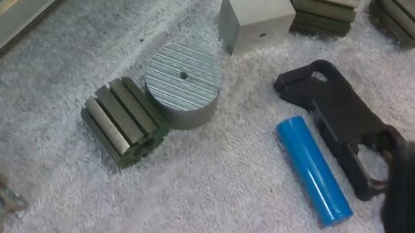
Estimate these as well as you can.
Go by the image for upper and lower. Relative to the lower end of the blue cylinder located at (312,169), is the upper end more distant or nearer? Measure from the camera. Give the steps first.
Ends: upper (286,119); lower (339,222)
Axis, lower to upper (right, down, forward): x=-0.37, y=-0.87, z=0.32
Result: More distant
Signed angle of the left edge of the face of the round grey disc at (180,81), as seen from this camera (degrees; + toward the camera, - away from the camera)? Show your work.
Normal (right, down, forward): x=0.14, y=-0.44, z=-0.89
Result: 7
